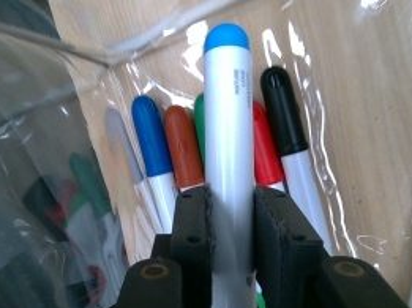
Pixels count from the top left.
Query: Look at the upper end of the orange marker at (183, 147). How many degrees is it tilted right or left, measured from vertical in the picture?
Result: 13° left
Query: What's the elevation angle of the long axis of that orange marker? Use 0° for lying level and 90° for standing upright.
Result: 2°
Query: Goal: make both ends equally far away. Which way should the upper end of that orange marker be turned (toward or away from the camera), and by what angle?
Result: turn it 4° toward the camera
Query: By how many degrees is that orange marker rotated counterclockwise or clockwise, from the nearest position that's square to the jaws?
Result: 14° counterclockwise
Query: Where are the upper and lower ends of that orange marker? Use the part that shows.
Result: (174, 106) and (193, 188)
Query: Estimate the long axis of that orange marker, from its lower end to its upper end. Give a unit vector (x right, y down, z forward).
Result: [-0.22, -0.97, 0.04]
